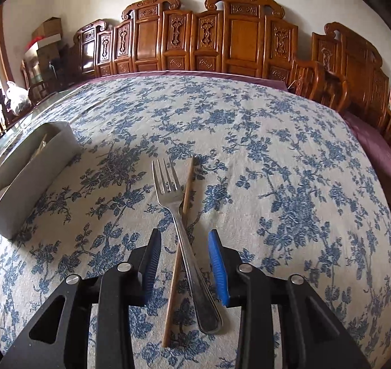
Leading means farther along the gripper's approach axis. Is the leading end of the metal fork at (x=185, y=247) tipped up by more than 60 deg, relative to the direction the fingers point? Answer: no
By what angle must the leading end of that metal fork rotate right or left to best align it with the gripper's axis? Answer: turn it 20 deg right
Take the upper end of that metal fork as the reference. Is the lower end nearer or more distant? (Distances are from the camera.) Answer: nearer
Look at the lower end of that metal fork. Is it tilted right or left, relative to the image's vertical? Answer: right
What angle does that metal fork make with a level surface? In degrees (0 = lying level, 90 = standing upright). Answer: 0 deg
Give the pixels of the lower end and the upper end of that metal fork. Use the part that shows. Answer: (x=214, y=332) and (x=159, y=159)
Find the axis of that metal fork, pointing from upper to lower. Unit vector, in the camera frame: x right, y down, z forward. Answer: [0.32, 0.72, -0.62]
